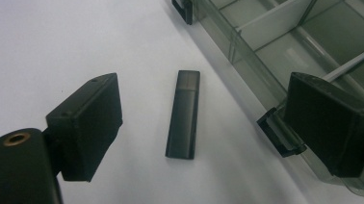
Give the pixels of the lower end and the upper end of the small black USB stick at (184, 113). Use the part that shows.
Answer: (180, 158) and (189, 70)
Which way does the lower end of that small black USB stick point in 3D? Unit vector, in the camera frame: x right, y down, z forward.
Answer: [-0.10, 0.95, -0.30]
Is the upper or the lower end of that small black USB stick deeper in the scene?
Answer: The upper end.
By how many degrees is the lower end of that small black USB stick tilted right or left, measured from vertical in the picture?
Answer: Left by 6 degrees.
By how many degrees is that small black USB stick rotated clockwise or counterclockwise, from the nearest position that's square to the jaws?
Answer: Clockwise by 7 degrees.
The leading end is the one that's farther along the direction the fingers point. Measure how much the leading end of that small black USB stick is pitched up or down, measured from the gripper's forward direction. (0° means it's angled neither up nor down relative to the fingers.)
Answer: Up by 51 degrees.
